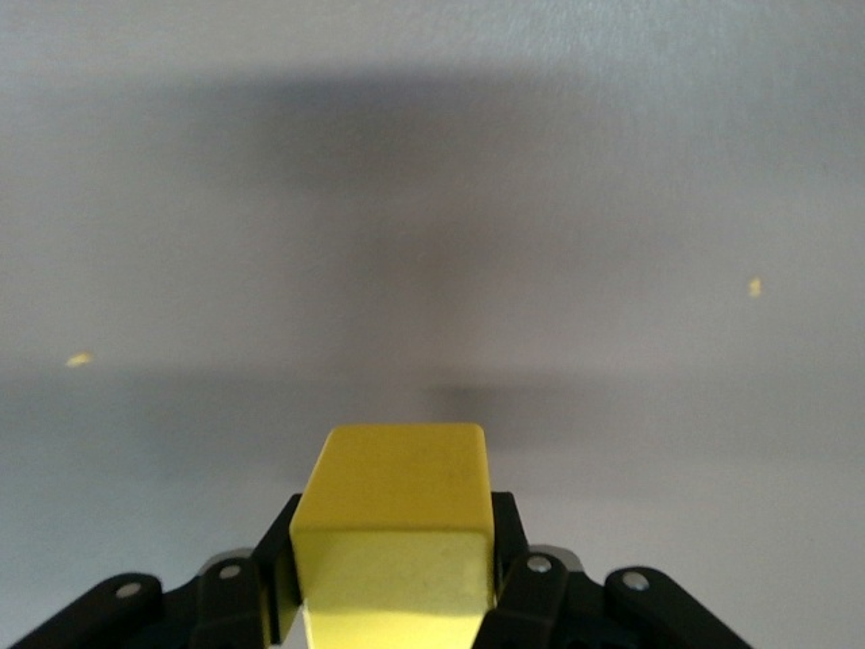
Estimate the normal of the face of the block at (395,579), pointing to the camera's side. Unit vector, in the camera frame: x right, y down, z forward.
(-0.04, 0.32, -0.95)

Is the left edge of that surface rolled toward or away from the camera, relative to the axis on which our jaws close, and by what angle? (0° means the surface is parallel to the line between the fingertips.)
away by 3°

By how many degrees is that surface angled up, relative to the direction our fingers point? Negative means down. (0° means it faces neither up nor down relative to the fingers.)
-12

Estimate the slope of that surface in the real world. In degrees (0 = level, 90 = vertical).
9°

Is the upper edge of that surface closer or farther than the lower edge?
closer

